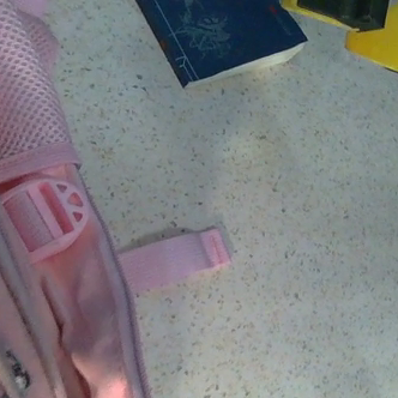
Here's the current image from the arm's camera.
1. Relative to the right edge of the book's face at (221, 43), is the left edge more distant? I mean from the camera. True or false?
False.
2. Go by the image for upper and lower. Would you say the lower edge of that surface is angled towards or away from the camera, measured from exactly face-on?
Towards.
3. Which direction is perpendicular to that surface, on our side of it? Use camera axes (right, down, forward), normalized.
(0.45, -0.36, -0.82)
